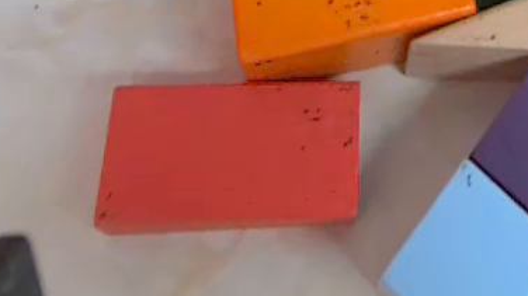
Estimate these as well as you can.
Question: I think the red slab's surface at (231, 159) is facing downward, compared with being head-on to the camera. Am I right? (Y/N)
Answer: N

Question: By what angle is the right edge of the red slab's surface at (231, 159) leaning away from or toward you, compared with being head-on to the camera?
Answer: Toward by 6 degrees

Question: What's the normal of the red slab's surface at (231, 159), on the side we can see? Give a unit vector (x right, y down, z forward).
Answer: x=-0.07, y=-0.17, z=-0.98

